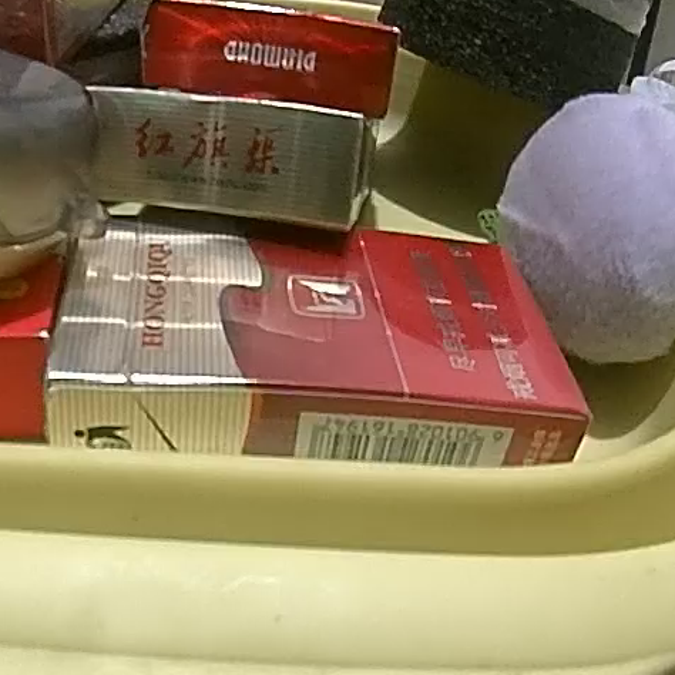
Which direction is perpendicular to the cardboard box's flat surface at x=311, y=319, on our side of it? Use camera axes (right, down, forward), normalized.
[0.18, -0.78, -0.60]
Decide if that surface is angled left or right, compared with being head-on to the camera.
Right.
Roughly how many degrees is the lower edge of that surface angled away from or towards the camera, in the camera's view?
Towards by 53°.
